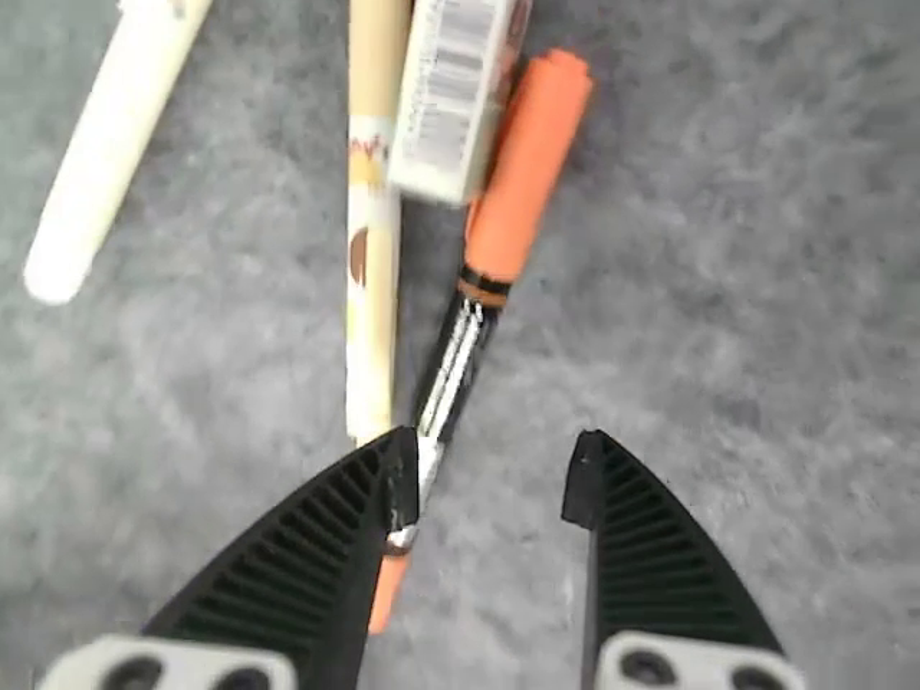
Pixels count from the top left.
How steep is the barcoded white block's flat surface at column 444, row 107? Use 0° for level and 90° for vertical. 4°
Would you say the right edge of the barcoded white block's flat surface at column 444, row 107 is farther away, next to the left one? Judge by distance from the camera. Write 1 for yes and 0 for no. 0
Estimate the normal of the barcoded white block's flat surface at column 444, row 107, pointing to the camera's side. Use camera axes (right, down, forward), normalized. [-0.13, 0.38, -0.92]
